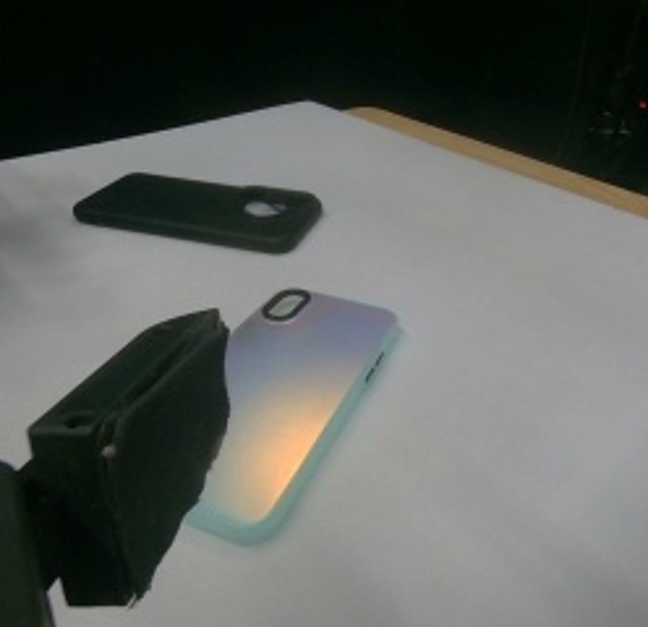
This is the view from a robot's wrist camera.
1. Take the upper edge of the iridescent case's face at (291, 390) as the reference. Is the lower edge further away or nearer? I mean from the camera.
nearer
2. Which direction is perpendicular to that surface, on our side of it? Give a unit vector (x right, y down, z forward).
[-0.05, -0.80, -0.59]
